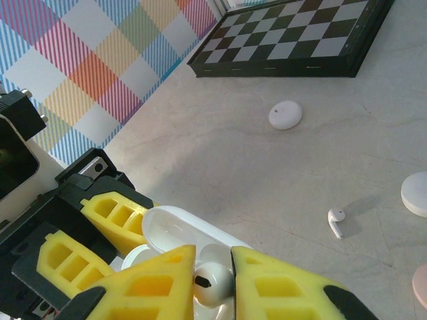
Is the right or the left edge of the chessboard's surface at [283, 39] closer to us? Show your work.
Normal (right, down, forward): [-0.50, -0.54, -0.68]
Result: The right edge.
